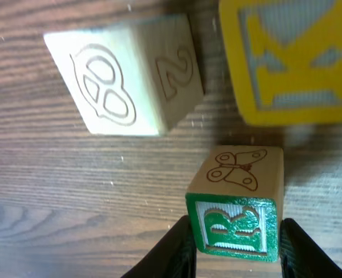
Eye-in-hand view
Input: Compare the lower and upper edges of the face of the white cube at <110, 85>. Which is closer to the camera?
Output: Upper
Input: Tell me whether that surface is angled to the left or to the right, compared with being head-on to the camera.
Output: Left
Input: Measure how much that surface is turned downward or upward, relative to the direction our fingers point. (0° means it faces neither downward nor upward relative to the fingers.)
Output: 7 degrees down
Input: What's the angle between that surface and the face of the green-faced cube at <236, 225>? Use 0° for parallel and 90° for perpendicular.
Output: 8 degrees
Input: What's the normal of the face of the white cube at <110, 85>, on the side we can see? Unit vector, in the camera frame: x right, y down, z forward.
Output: [-0.47, 0.51, -0.72]
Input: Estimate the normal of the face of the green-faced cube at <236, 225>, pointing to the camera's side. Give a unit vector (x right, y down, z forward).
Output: [-0.46, 0.39, -0.80]
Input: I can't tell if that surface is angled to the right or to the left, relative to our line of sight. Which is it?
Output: Left
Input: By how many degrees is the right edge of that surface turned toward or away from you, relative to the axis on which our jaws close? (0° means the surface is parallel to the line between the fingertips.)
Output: 12 degrees toward
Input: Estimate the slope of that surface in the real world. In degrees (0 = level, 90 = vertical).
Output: 9 degrees
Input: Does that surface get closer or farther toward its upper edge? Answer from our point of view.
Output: Closer
